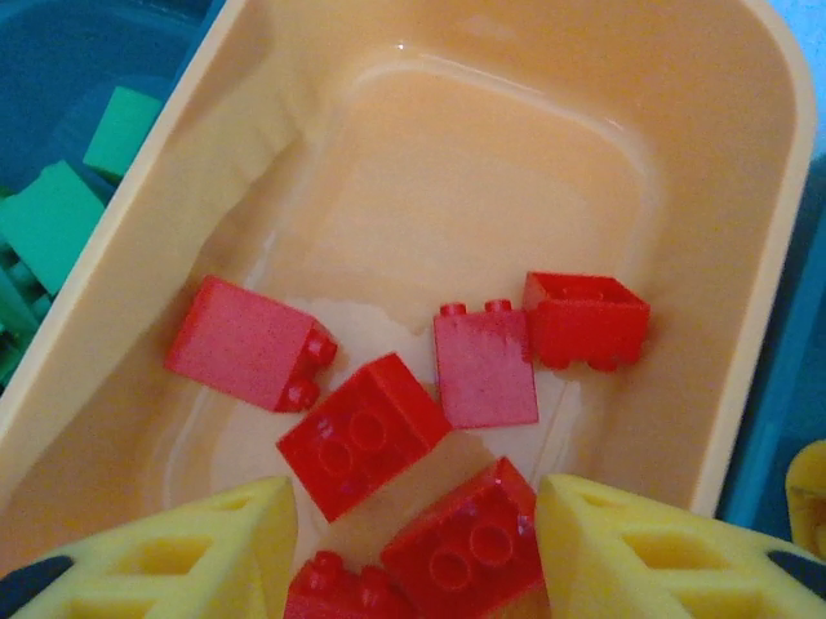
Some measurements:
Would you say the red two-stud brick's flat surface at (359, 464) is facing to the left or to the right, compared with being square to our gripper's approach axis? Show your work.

Normal (right, down, forward): [-0.28, 0.01, -0.96]
Fingers: [-0.01, -0.44, 0.90]
Result: Left

